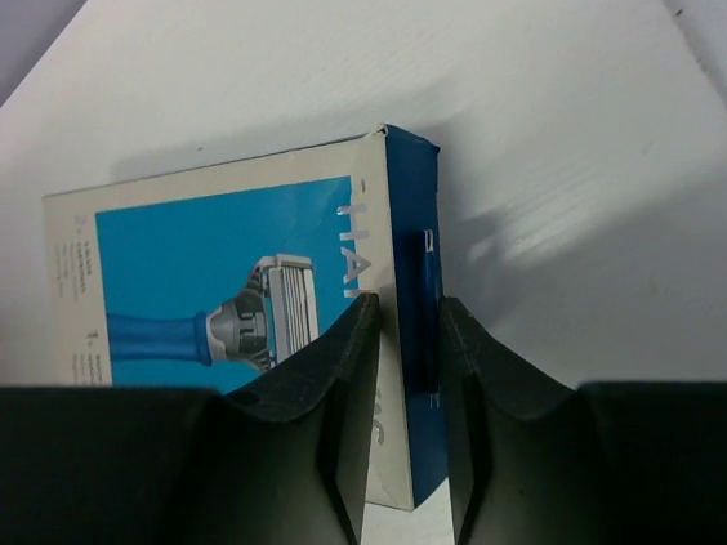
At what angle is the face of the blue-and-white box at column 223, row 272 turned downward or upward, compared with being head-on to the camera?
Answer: down by 7 degrees
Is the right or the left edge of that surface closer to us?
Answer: right
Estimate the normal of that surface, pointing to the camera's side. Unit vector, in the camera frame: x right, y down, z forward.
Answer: (-0.53, 0.09, -0.84)
